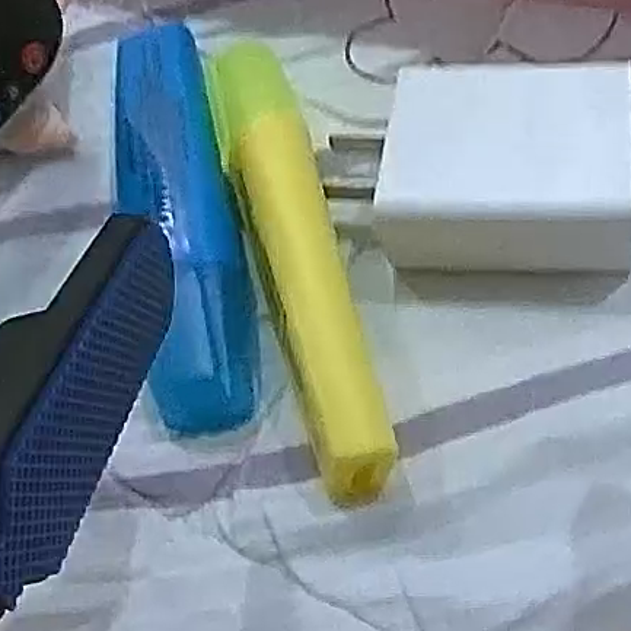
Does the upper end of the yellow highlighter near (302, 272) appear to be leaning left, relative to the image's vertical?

yep

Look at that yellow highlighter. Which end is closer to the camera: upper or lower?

lower

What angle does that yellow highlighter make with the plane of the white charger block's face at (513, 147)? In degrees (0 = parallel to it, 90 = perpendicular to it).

2°

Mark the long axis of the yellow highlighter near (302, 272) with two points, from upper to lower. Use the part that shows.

(234, 41) and (381, 499)

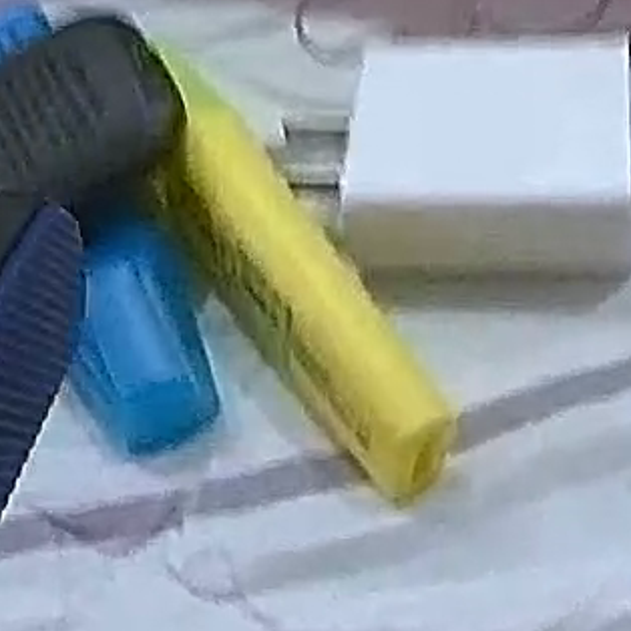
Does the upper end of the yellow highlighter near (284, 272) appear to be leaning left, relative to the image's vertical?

yep

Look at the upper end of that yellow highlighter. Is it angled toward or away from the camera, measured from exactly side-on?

away

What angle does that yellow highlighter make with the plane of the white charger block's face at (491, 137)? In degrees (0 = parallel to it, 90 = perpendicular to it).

5°

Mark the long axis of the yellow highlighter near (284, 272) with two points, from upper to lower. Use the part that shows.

(147, 43) and (430, 493)

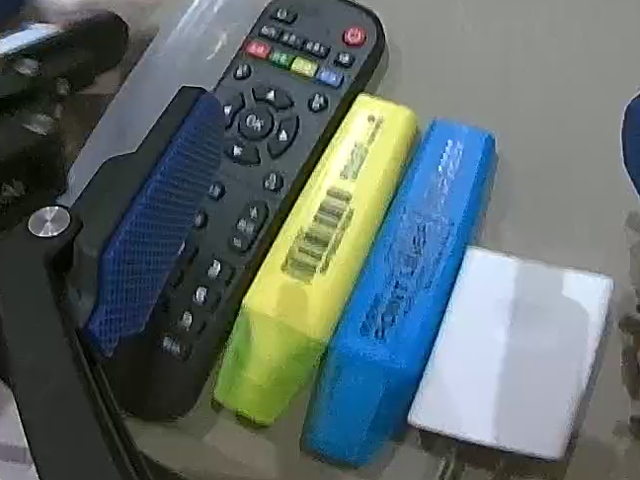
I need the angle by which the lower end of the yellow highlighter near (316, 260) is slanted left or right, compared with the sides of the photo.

25° left

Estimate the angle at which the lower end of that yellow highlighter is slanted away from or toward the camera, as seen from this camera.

5° toward

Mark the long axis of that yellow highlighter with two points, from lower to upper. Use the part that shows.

(242, 417) and (389, 100)

